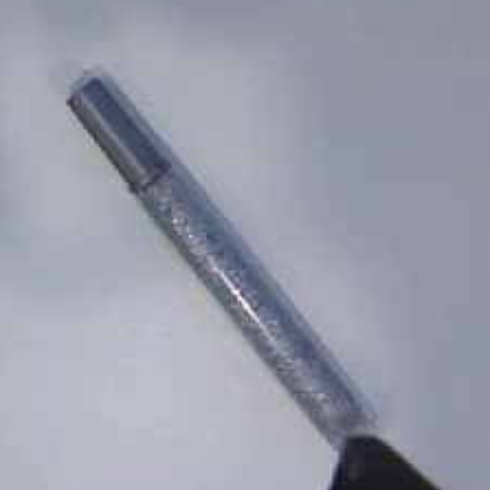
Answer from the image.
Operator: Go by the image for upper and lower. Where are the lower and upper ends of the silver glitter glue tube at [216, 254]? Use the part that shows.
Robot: [356, 437] and [82, 77]
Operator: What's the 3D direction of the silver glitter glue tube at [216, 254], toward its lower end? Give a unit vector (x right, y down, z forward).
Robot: (0.59, 0.79, 0.16)
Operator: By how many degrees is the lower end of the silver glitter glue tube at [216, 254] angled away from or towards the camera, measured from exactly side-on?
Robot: away by 9 degrees
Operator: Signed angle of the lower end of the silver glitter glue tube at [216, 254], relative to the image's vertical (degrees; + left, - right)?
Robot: -37
